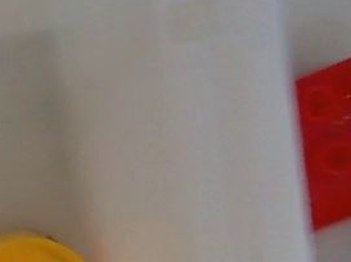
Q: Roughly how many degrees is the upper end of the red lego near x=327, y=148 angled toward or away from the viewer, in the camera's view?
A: toward the viewer by 7 deg
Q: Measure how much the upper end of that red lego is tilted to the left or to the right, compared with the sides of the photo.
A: to the left by 4 deg
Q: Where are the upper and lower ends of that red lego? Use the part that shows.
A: x=321, y=65 and x=332, y=230
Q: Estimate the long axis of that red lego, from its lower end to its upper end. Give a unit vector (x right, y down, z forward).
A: x=-0.14, y=-0.99, z=-0.05
